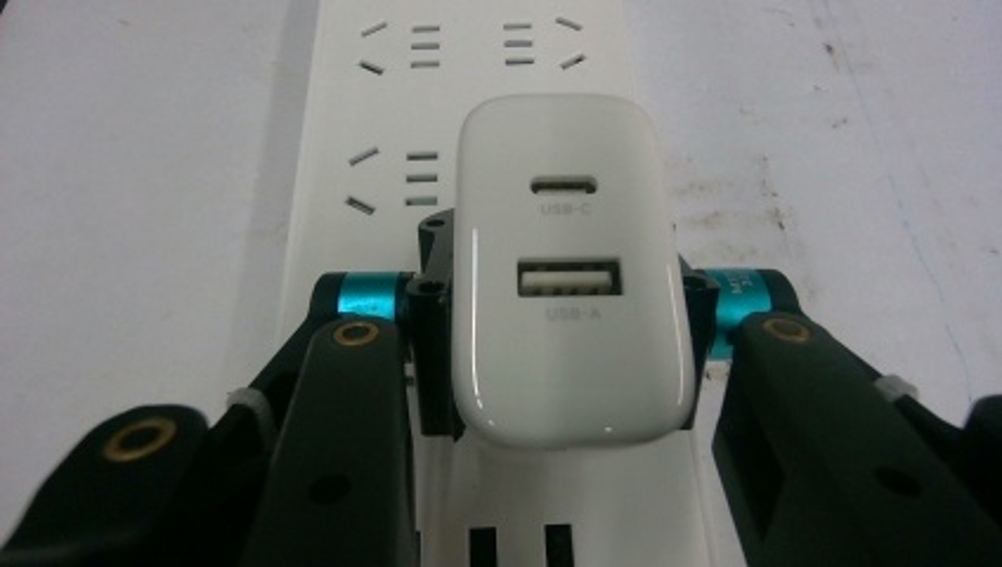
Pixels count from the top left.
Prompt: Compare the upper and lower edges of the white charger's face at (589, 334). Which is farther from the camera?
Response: upper

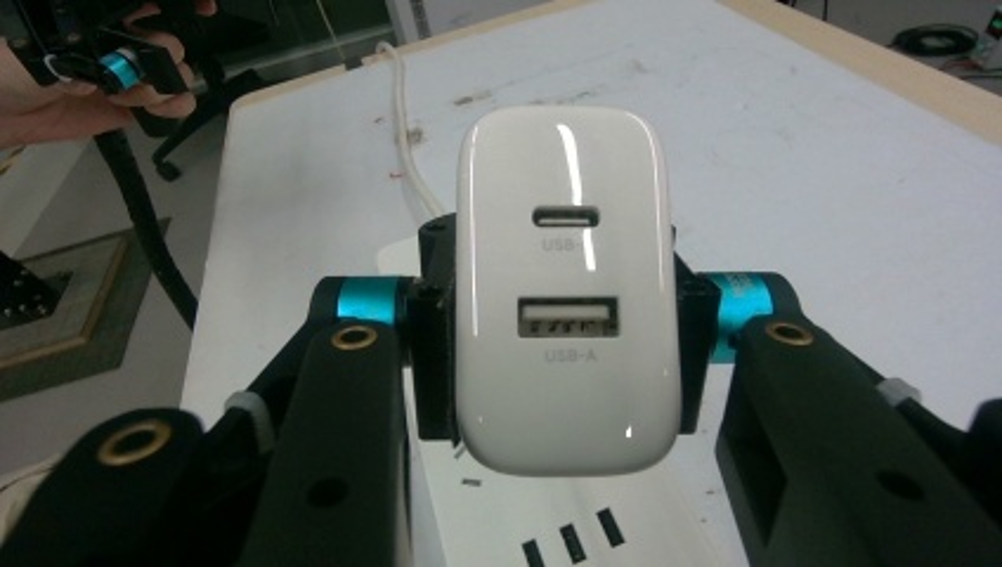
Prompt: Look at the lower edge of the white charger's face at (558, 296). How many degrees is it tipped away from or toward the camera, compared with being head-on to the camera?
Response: toward by 4°

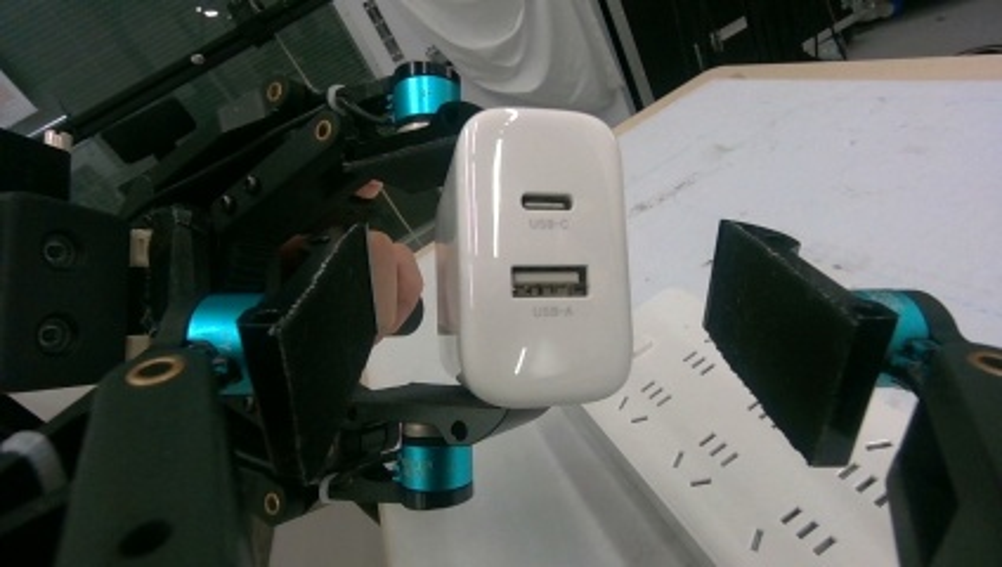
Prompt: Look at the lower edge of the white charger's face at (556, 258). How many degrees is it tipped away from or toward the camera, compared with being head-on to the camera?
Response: toward by 11°

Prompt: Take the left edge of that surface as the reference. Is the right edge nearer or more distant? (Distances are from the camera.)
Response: more distant

